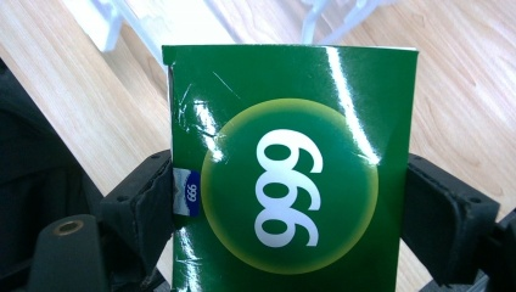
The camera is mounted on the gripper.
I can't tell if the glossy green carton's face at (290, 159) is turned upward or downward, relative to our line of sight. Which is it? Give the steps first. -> Normal (right, down, forward): x=-0.05, y=0.12, z=-0.99
Result: downward
